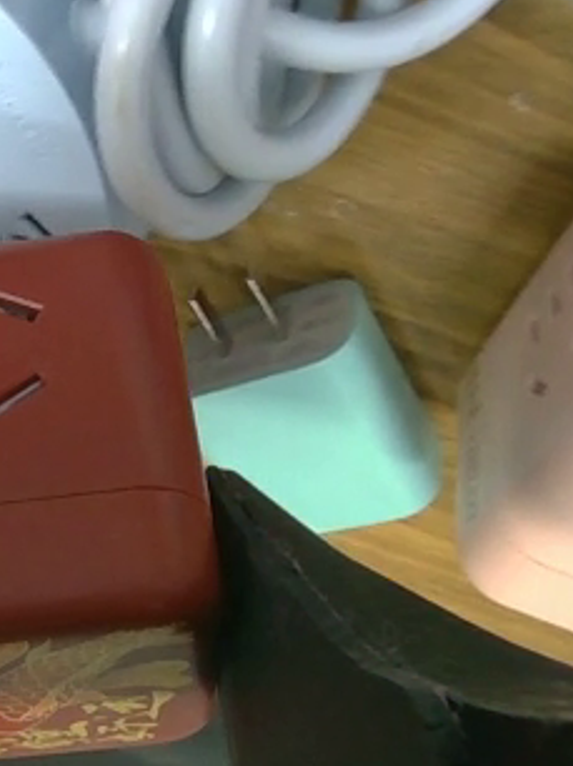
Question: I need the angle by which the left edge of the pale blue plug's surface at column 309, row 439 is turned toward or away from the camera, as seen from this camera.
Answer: 7° away from the camera.

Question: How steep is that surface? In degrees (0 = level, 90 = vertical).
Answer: 2°.

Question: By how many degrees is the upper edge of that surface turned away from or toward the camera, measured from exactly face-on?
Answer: 41° toward the camera.

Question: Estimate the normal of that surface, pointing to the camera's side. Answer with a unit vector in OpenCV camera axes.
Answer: x=-0.11, y=0.62, z=-0.78

